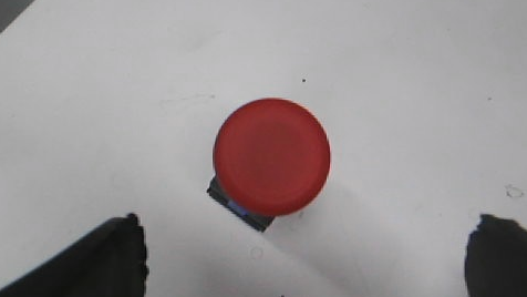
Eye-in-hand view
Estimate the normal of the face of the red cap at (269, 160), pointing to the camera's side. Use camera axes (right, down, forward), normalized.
x=0.07, y=-0.20, z=-0.98

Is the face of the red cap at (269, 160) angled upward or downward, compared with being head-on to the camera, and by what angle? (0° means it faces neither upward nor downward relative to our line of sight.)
Up by 11 degrees

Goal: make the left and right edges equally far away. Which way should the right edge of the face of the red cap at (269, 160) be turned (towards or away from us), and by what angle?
Turn it towards us by 5 degrees

